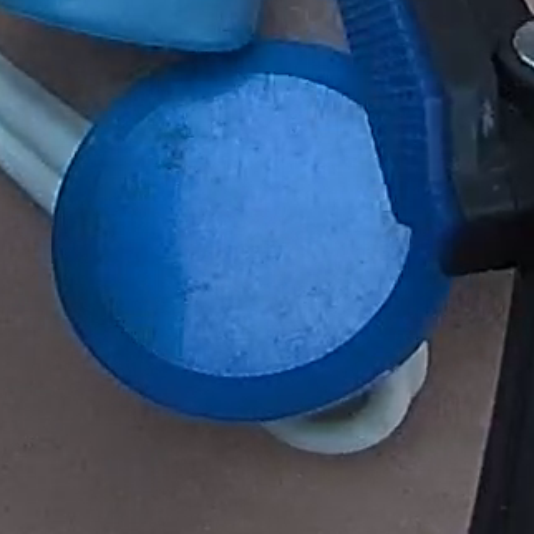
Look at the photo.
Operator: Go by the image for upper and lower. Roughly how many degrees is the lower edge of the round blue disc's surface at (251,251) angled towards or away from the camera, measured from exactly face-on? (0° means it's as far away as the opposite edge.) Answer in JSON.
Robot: {"direction": "away", "degrees": 2}
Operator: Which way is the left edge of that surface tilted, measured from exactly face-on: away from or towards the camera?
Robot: away
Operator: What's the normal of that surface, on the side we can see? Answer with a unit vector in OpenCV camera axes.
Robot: [-0.23, 0.05, -0.97]
